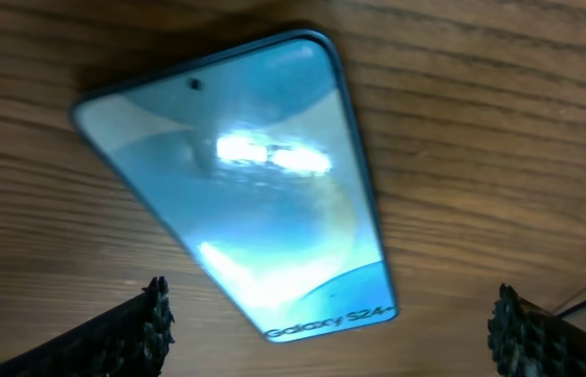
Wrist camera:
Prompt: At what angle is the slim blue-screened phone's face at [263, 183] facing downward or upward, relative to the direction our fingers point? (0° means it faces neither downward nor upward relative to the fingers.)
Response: 15° down

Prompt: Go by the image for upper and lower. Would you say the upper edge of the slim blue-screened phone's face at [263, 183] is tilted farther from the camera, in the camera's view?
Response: no

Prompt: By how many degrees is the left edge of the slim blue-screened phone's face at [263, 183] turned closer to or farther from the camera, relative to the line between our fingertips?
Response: 7° closer

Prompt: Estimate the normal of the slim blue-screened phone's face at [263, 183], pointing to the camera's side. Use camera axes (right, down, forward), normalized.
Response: [0.03, 0.65, -0.76]

